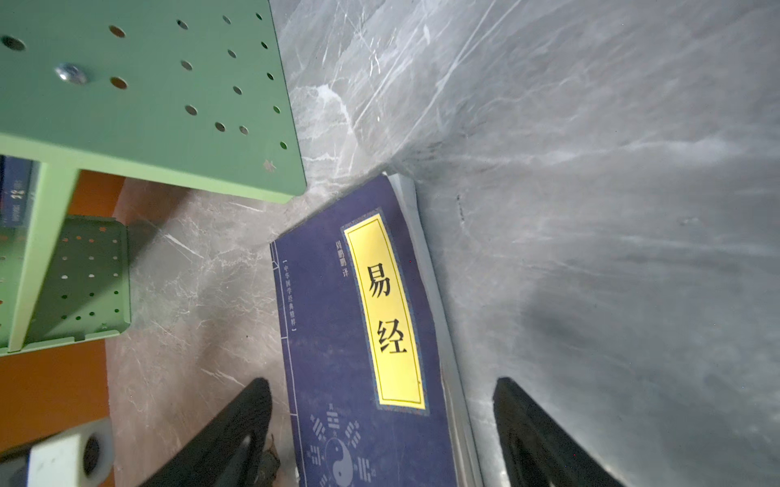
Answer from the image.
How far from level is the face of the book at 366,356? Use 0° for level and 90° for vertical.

2 degrees

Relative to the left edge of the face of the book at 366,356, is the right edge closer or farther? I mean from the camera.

closer

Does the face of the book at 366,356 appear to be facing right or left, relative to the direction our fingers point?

left

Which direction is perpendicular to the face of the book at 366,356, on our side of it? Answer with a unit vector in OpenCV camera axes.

[-0.57, 0.00, -0.83]

